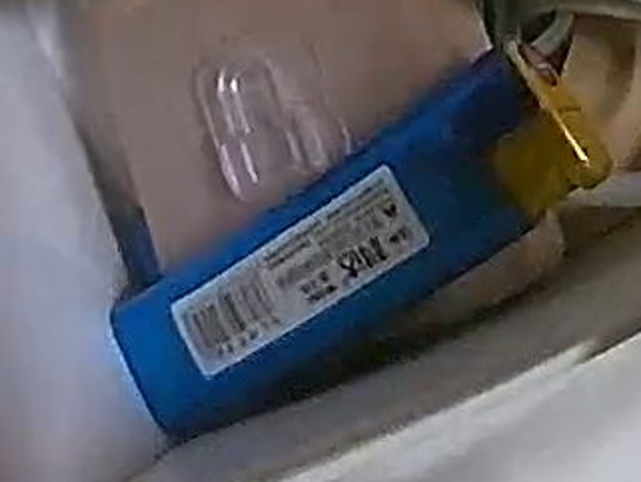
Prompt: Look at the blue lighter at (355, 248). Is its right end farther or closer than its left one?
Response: closer

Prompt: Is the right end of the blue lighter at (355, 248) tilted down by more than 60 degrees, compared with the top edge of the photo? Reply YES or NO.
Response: NO

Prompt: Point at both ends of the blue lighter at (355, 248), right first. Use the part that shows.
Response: (564, 88) and (139, 396)

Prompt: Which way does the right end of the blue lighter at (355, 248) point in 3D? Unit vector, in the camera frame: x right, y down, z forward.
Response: [0.70, -0.54, -0.46]

